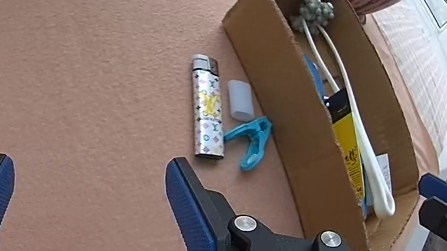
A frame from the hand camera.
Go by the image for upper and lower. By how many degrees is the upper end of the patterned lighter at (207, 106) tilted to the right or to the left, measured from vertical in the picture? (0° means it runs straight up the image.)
2 deg to the left
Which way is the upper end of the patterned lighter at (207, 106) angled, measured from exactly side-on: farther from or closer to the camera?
farther from the camera
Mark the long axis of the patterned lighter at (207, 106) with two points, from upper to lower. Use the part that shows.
(204, 54) and (208, 158)
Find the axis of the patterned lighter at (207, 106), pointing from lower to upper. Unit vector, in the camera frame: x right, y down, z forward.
[-0.06, -0.92, 0.38]
